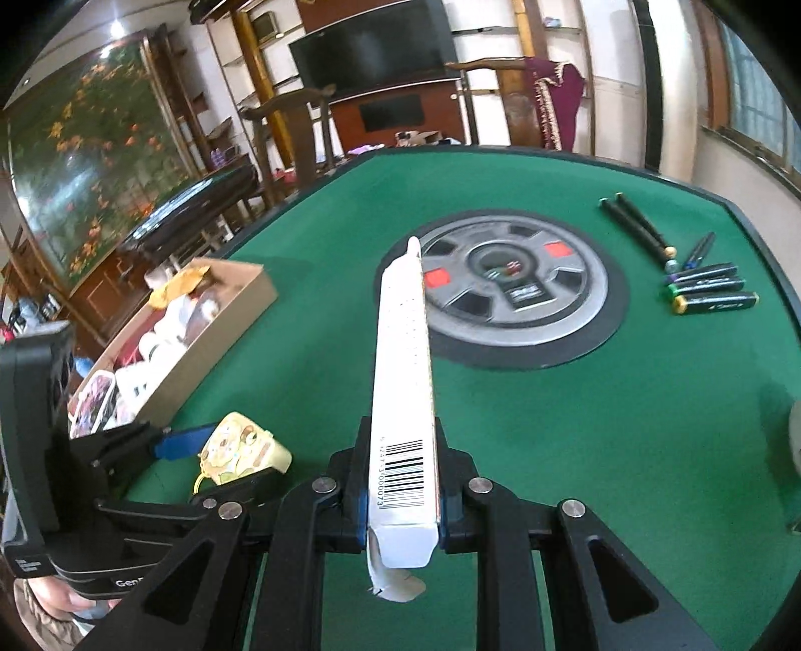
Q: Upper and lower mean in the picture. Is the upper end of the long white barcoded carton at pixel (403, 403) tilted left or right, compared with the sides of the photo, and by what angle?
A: 0 degrees
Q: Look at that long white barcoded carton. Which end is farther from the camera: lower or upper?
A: upper
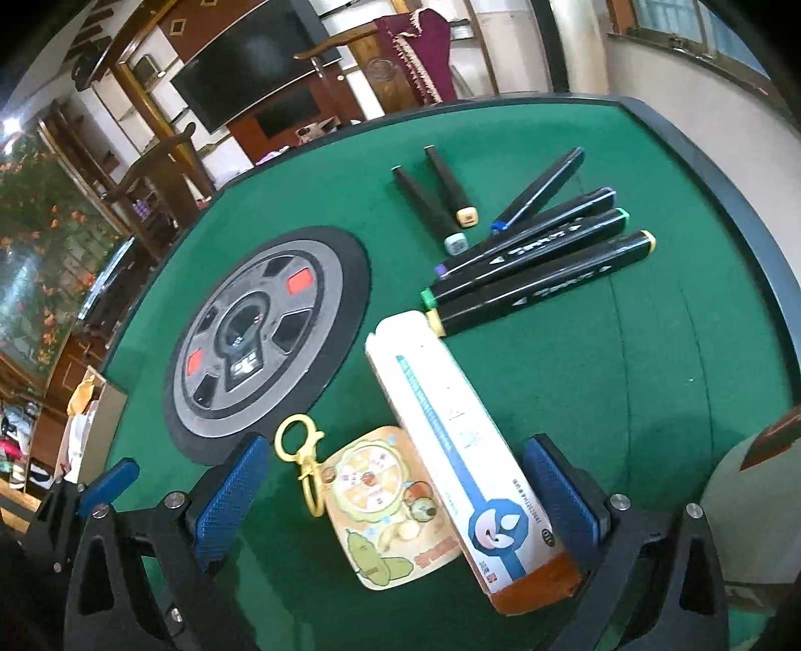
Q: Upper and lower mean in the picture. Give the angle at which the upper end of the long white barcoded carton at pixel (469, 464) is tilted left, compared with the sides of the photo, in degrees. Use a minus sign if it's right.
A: 28
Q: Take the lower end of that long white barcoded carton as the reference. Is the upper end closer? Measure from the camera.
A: no
